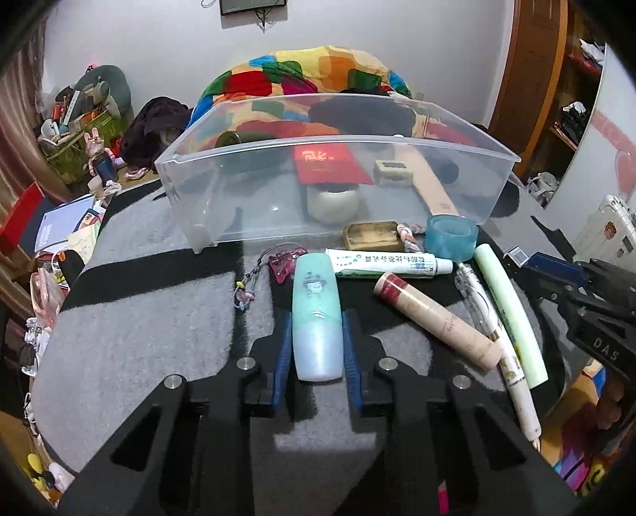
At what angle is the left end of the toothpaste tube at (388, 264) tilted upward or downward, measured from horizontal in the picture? Up by 1°.
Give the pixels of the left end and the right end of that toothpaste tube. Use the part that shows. (324, 264) and (452, 265)
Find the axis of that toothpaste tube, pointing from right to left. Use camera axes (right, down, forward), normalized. x=-0.99, y=-0.01, z=0.14
